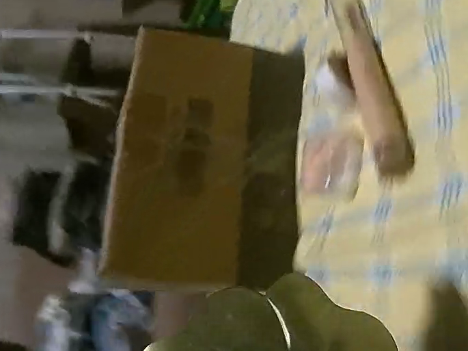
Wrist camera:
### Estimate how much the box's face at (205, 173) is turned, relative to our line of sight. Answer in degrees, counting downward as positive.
-17

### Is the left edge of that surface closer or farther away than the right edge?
Closer.

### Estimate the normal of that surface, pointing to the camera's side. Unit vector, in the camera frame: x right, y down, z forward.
[0.30, -0.28, -0.91]

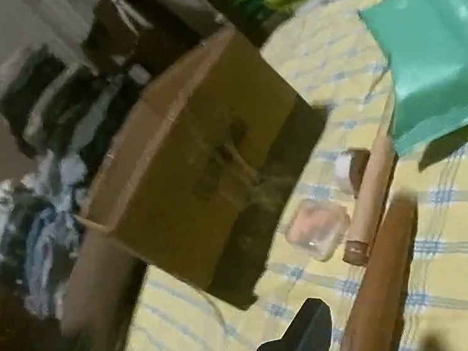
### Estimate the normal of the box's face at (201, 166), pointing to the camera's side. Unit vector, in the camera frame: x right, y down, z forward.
[0.52, -0.04, -0.86]

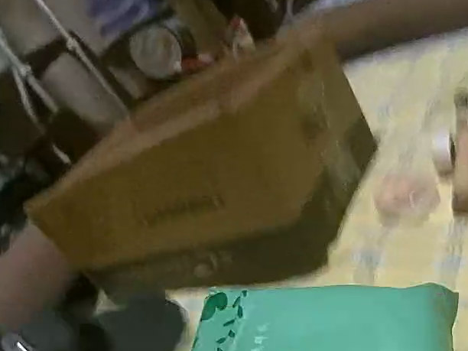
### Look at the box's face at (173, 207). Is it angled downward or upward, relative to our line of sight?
Downward.

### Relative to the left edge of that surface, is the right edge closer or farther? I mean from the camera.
Closer.

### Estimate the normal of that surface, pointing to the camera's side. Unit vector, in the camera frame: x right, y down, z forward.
[-0.44, 0.54, -0.72]

